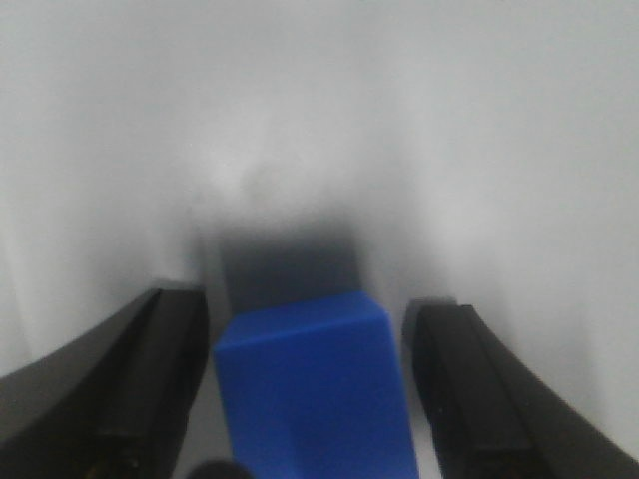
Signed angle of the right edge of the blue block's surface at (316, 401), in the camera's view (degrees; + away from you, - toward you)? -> 3
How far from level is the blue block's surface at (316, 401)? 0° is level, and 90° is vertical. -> 2°
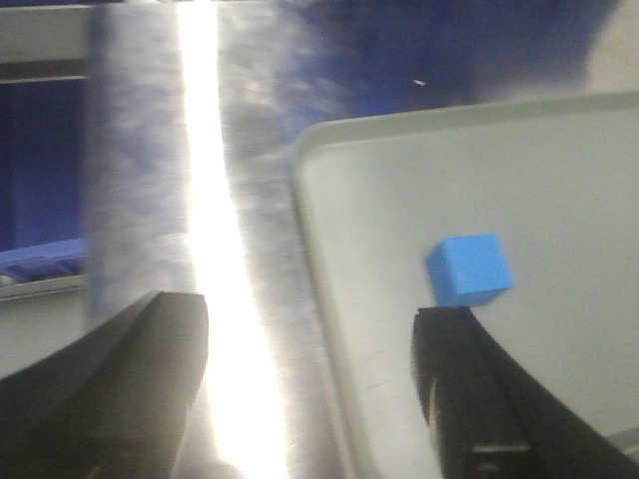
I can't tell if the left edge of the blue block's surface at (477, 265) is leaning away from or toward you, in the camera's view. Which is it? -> Toward me
